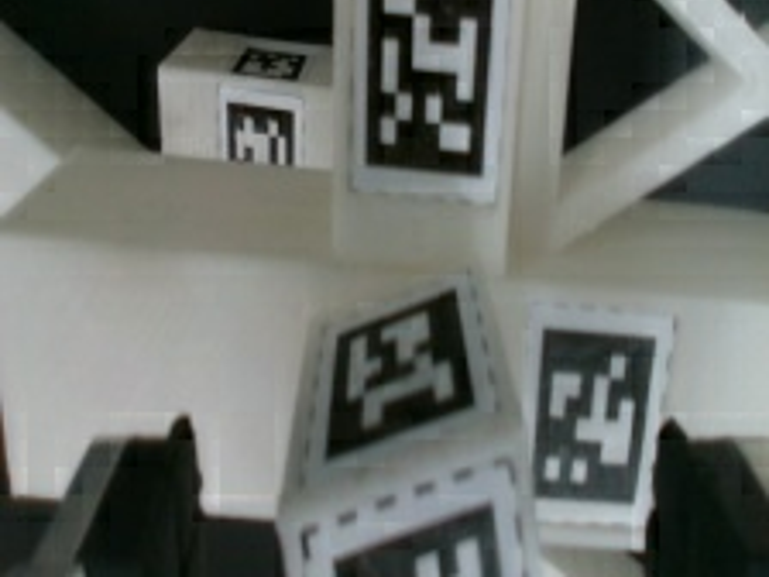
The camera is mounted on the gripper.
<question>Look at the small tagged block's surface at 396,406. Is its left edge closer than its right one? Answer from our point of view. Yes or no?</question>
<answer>No.</answer>
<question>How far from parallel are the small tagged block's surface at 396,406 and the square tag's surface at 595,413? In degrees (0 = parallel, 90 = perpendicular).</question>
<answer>89°.</answer>
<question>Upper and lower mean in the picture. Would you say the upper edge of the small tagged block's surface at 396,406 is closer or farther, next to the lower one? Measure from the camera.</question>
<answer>Farther.</answer>
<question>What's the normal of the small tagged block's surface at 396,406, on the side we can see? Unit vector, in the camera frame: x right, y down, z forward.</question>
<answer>[-0.23, -0.89, -0.40]</answer>
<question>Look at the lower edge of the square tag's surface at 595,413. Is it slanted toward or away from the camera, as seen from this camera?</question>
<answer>Away.</answer>
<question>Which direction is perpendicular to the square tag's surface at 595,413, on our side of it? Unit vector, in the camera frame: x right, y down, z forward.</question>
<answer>[-0.03, 0.40, -0.92]</answer>
